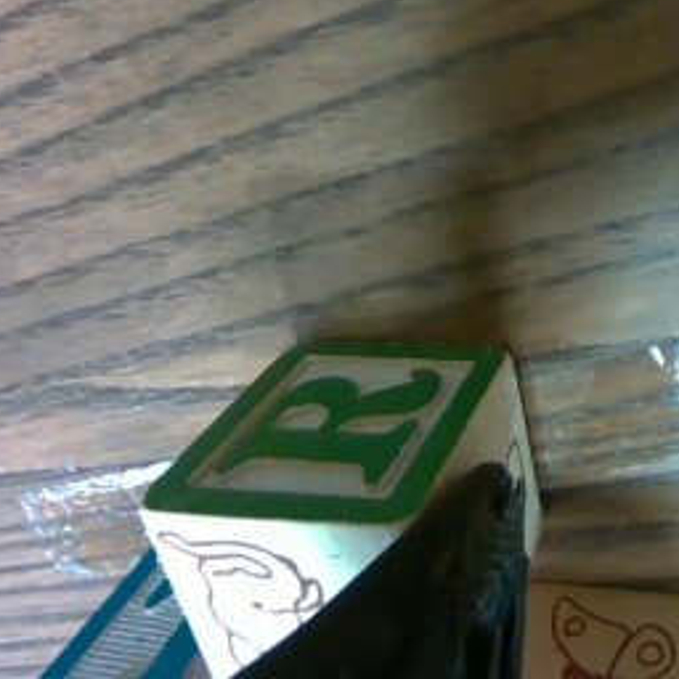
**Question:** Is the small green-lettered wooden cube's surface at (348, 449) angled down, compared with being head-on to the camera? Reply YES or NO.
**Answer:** NO

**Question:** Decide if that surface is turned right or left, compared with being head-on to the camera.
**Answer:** Left

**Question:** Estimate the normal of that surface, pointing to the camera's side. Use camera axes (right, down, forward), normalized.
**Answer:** (-0.24, -0.81, -0.54)

